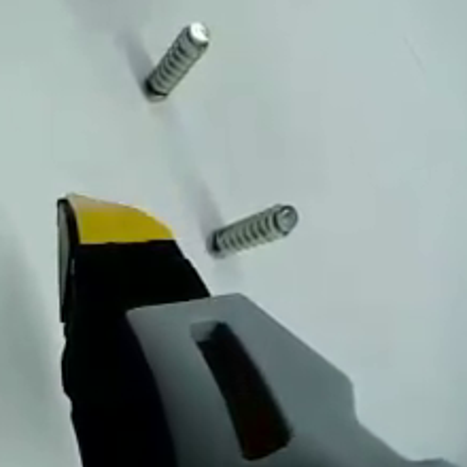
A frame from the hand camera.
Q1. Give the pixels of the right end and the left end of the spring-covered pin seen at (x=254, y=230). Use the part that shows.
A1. (x=297, y=213) and (x=210, y=246)

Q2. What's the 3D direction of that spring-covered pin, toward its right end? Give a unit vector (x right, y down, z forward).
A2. [0.58, -0.17, -0.80]

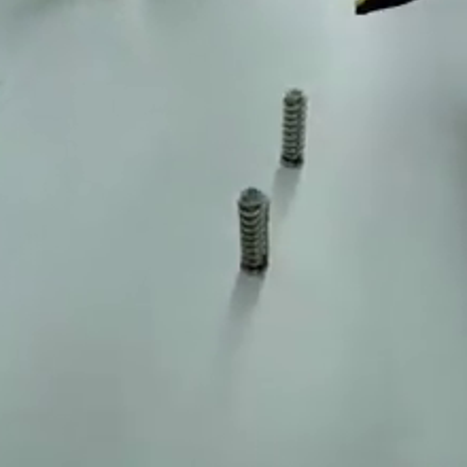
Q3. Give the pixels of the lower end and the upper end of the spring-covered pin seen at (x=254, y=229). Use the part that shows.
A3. (x=255, y=270) and (x=252, y=187)

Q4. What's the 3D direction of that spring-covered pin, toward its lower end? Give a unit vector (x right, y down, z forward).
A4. [0.06, 0.65, 0.76]

